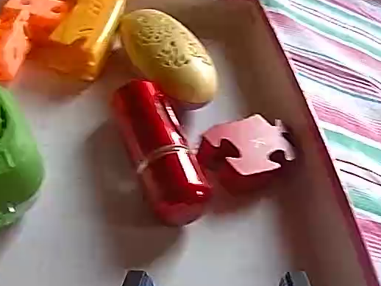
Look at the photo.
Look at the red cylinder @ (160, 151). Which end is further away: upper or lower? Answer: upper
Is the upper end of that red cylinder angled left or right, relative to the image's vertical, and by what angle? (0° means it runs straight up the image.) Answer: left by 22 degrees
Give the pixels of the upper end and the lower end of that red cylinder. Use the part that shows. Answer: (132, 80) and (189, 222)
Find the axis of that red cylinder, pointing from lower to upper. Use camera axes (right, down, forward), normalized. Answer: x=-0.35, y=-0.76, z=0.56
